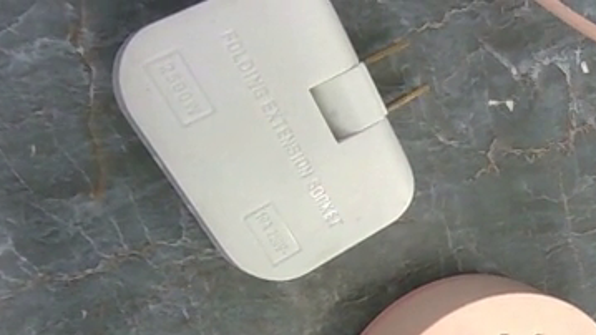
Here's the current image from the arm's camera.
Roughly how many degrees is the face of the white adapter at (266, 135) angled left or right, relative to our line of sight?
15 deg right

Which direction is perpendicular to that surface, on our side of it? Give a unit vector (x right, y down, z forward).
(0.29, 0.04, -0.96)

